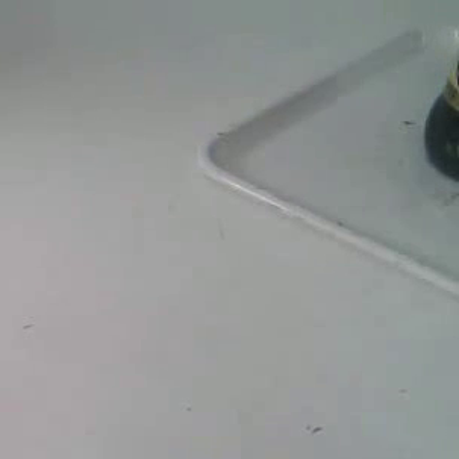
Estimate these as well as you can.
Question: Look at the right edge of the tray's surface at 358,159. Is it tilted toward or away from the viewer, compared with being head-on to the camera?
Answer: Away.

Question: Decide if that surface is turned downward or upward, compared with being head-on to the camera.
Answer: Up.

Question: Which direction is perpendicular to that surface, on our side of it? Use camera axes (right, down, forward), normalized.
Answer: x=0.13, y=-0.81, z=-0.57

